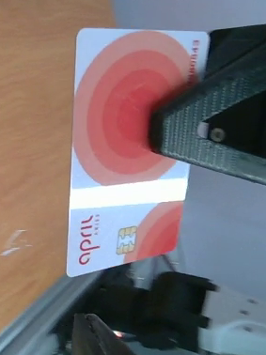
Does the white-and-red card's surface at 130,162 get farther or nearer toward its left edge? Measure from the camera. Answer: Nearer.
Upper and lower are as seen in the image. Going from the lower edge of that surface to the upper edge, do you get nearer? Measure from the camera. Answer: Yes.
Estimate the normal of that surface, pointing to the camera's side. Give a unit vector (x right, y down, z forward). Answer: [0.57, 0.23, -0.79]
